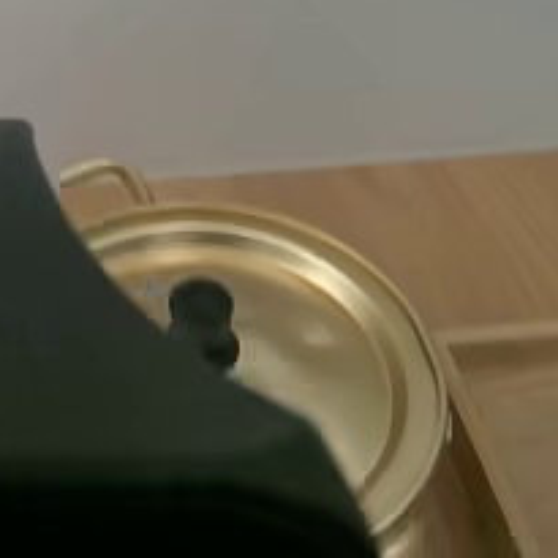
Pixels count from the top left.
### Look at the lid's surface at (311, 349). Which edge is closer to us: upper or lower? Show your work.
Normal (right, down, forward): (0.14, -0.77, -0.62)
Result: lower

